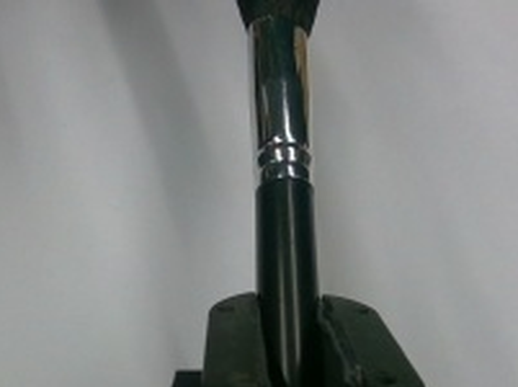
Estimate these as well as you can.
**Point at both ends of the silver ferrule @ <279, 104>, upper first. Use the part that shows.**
<277, 17> and <281, 182>

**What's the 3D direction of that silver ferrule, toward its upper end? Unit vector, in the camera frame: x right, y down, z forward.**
[-0.01, -0.89, 0.47]

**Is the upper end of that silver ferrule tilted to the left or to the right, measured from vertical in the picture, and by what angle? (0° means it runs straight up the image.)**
1° left

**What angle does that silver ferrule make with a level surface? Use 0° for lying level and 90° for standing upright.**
6°

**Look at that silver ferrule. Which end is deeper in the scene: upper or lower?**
Upper

